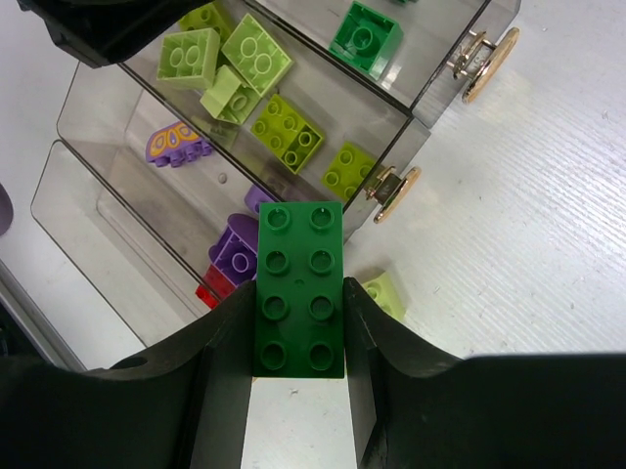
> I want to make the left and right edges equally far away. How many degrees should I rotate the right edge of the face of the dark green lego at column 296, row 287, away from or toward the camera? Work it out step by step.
Normal (right, down, forward): (-0.03, -0.23, -0.97)
Result: turn it away from the camera by 4 deg
